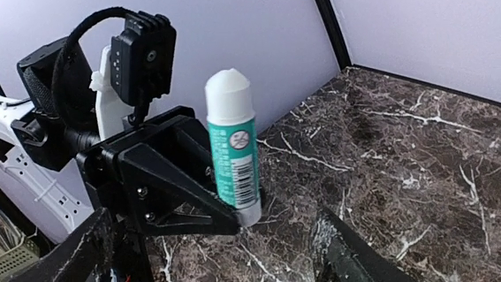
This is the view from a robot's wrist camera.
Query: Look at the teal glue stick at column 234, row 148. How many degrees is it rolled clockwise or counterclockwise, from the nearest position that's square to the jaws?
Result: 8 deg counterclockwise
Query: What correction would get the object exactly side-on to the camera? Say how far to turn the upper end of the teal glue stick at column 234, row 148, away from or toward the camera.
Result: Turn it 31 deg away from the camera
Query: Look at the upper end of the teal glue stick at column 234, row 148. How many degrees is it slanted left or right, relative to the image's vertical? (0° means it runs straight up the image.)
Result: 7 deg left
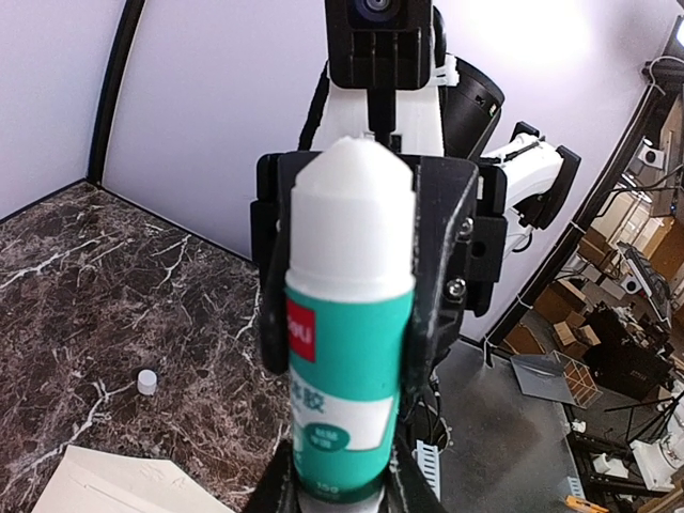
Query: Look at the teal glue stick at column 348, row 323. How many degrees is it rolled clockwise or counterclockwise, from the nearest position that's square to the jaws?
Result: 3 deg clockwise
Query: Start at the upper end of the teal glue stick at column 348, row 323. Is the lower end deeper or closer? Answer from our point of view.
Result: Deeper
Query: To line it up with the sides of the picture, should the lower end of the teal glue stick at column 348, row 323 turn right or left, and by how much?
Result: Turn it 3 deg right
